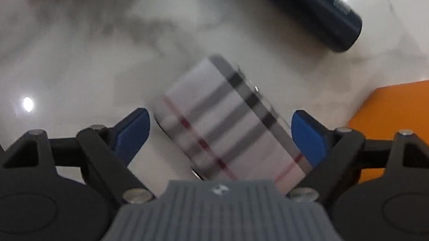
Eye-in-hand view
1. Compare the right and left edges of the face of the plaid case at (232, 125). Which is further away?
The right edge
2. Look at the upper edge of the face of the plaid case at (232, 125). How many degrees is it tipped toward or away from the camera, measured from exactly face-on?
Toward the camera by 3 degrees
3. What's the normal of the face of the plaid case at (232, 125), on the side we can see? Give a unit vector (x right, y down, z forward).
[0.08, 0.04, -1.00]
